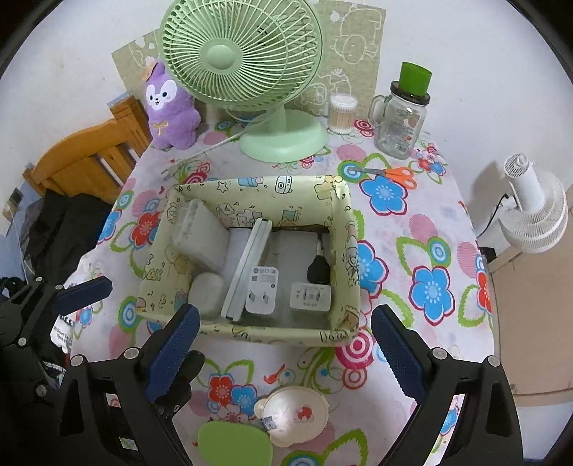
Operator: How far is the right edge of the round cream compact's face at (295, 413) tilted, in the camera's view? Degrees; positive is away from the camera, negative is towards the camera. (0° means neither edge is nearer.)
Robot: -1
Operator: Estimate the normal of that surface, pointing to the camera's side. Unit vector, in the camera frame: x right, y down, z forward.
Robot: x=-0.06, y=-0.50, z=-0.86
